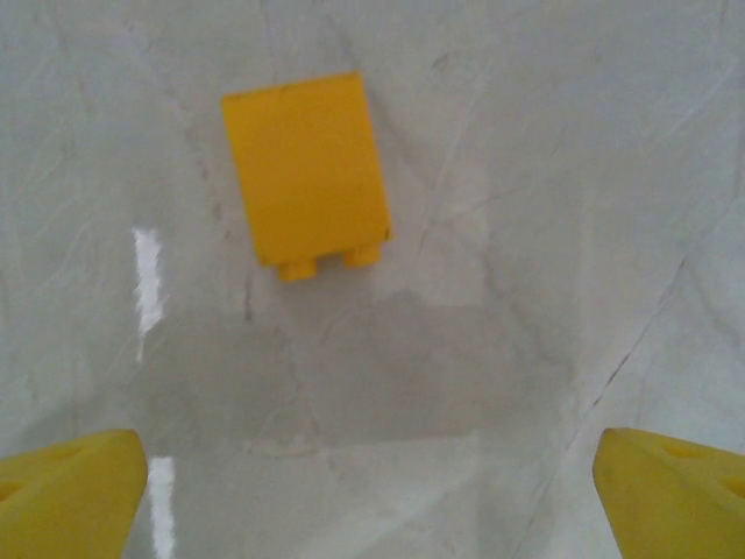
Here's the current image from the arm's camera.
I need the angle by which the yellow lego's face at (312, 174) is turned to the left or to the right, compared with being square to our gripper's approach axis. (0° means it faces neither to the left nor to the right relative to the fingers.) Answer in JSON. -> {"direction": "right", "degrees": 8}
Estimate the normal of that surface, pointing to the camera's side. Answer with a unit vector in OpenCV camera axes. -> (0.14, 0.08, -0.99)
